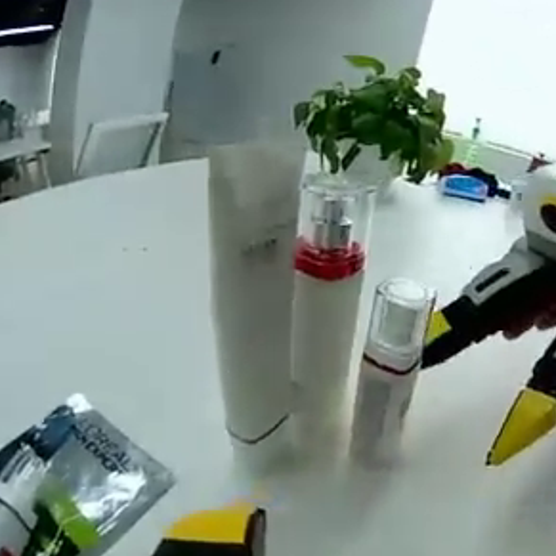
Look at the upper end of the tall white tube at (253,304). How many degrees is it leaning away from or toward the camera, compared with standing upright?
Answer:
2° away from the camera
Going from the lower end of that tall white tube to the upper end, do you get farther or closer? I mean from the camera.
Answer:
closer
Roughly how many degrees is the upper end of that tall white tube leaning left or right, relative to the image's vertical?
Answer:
1° left
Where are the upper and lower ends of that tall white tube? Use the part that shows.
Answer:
(261,141) and (264,468)
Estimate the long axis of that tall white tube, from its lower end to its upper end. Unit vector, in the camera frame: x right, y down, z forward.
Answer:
x=0.03, y=-0.91, z=-0.41
